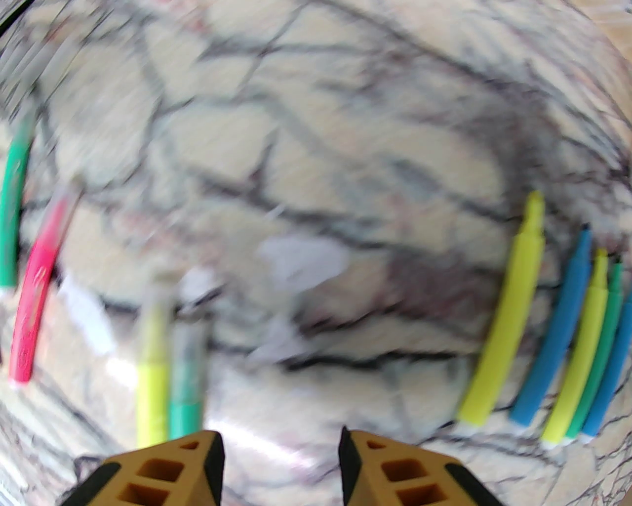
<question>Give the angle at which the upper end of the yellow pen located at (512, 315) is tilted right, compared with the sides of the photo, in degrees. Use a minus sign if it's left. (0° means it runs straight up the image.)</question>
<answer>16</answer>
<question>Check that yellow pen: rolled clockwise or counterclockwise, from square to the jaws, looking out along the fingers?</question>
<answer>clockwise</answer>
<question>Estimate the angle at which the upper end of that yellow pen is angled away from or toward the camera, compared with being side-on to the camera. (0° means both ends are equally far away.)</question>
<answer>6 deg away</answer>
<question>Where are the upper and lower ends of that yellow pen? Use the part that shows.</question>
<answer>(535, 190) and (465, 433)</answer>
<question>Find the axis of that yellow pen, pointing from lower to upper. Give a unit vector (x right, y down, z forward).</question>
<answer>x=0.33, y=-0.94, z=0.09</answer>
